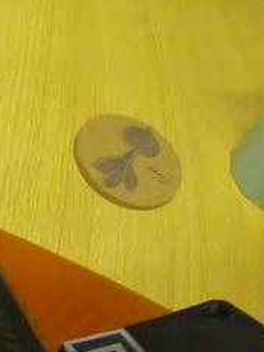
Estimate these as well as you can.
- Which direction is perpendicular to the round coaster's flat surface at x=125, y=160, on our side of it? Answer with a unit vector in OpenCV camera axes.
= [0.52, -0.55, -0.65]
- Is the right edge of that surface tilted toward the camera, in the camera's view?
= Nope
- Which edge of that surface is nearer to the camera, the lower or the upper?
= Lower
